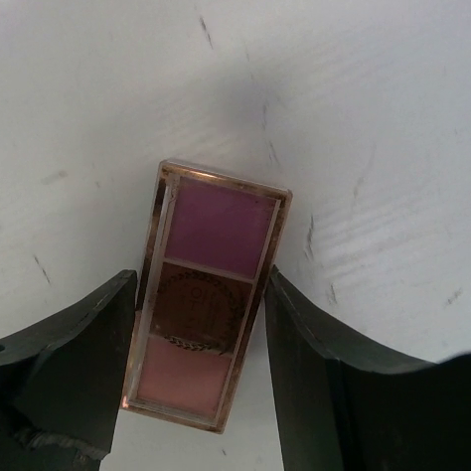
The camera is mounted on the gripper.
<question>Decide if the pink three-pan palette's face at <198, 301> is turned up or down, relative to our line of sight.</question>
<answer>down</answer>
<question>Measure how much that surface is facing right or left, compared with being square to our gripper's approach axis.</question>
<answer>left by 4 deg</answer>
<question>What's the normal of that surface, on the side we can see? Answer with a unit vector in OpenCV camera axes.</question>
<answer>[-0.02, 0.29, -0.96]</answer>
